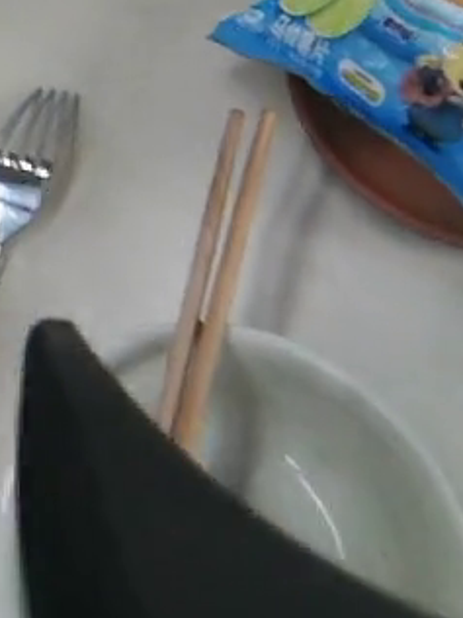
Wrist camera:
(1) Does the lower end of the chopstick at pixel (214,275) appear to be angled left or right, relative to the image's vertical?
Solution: left
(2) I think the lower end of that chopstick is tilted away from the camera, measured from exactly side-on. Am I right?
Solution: nope
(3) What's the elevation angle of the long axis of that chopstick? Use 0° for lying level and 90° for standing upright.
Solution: 2°
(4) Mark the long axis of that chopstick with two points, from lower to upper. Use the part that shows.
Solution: (174,447) and (254,107)
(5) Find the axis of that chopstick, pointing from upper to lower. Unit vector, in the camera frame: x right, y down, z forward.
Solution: (-0.23, 0.93, -0.28)
